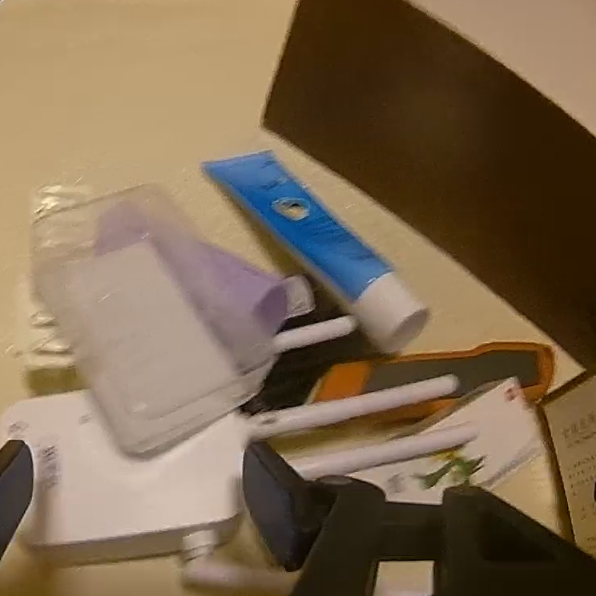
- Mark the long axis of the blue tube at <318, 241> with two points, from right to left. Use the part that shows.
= <413, 339> and <218, 147>
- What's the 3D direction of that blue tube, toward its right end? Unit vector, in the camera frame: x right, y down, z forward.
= [0.54, 0.61, -0.58]
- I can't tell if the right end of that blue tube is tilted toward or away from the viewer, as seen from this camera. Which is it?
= Toward the viewer
